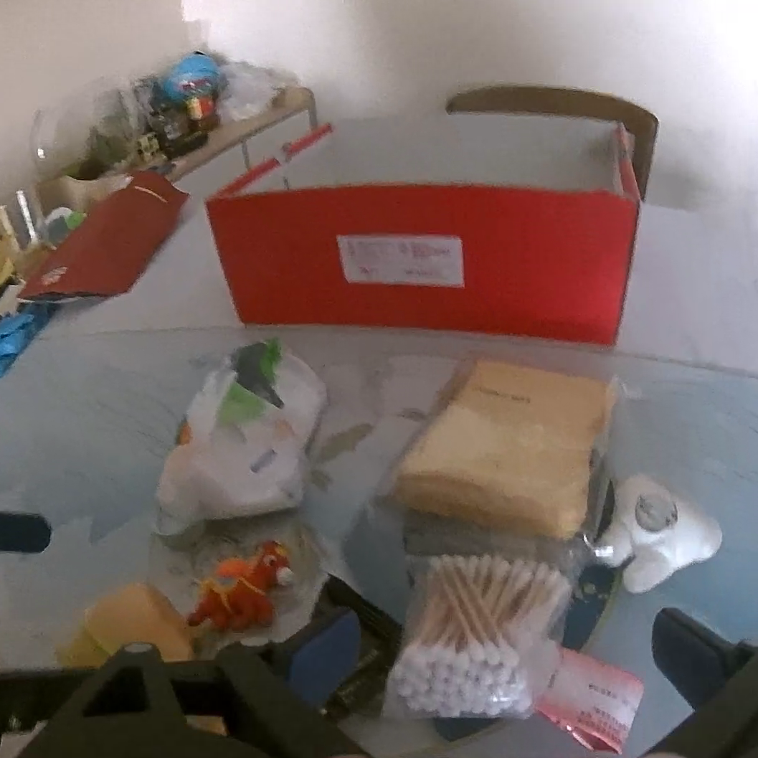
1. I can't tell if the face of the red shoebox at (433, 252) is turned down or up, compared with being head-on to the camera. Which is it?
down
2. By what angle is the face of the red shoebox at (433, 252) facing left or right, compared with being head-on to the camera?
left by 17 degrees
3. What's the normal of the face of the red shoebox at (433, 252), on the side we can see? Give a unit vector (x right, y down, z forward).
[-0.30, 0.68, -0.66]
